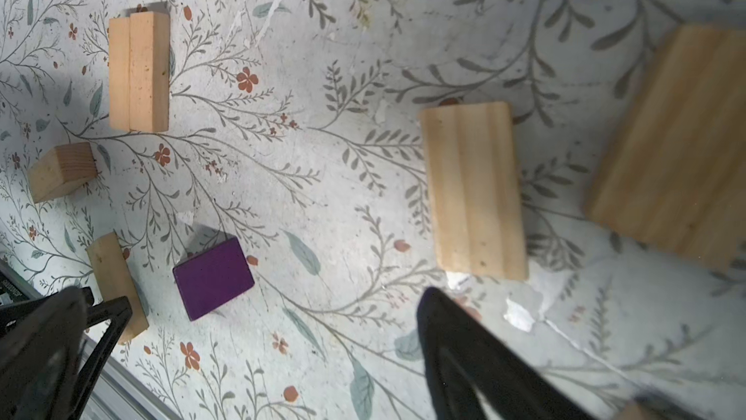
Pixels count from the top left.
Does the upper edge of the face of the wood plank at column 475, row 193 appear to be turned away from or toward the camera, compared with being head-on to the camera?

toward

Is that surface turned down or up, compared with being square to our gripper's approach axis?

up

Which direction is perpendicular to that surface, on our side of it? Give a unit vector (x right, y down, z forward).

[-0.27, 0.29, -0.92]

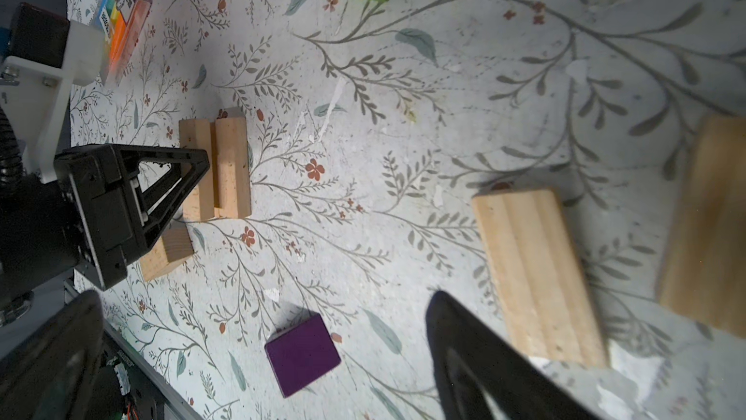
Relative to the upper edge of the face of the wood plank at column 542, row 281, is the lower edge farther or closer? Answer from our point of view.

farther

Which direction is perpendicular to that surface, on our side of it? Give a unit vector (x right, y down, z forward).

[-0.46, 0.21, -0.86]

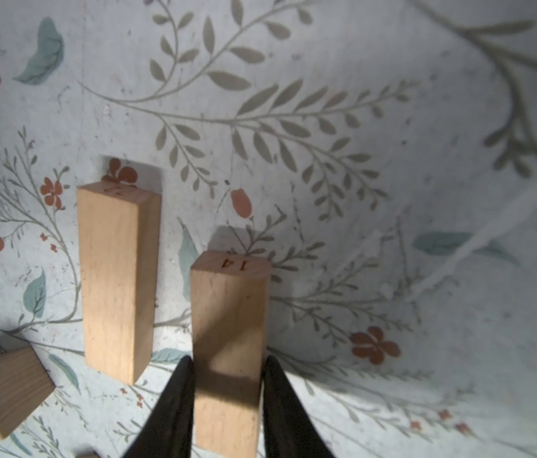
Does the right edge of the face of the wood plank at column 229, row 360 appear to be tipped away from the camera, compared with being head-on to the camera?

no

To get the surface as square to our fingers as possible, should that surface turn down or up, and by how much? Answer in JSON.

{"turn": "down", "degrees": 9}

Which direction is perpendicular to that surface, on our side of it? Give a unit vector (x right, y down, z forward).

[-0.09, 0.31, -0.95]

